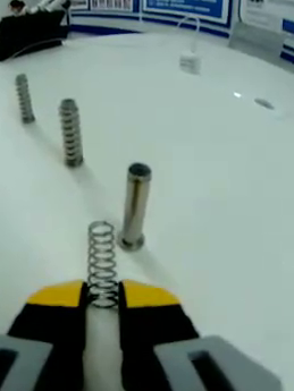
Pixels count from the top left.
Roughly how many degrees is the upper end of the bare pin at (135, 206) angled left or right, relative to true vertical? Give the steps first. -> Ends: upper (141, 162); lower (129, 249)
Axis, lower to upper (right, down, forward): (0.12, -0.69, -0.71)
Up: (0.12, -0.70, -0.71)
Result: 0°
